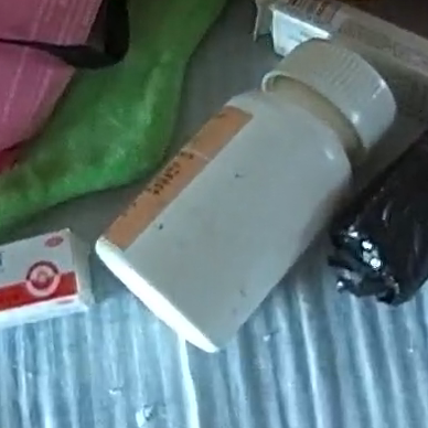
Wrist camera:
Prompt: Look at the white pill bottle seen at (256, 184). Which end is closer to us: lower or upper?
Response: Lower

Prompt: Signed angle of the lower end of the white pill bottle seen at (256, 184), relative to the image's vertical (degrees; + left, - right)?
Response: 38

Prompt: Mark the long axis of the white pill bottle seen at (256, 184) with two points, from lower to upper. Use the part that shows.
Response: (154, 313) and (359, 55)

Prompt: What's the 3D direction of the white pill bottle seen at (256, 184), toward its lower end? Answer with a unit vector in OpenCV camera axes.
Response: [-0.60, 0.75, -0.27]

